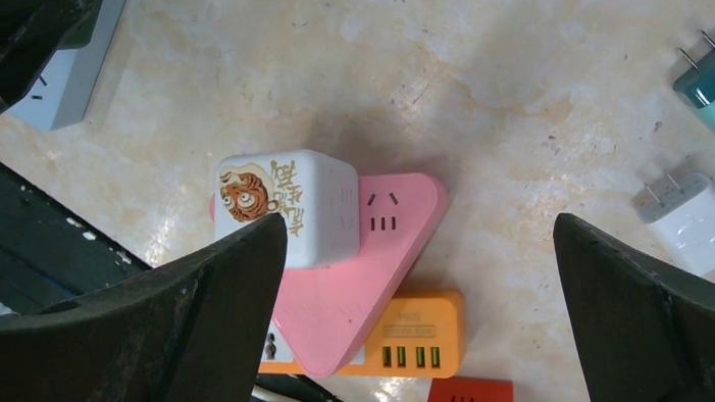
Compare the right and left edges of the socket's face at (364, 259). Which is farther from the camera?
The left edge.

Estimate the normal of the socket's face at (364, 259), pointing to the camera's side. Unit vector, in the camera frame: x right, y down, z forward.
[-0.34, -0.05, -0.94]

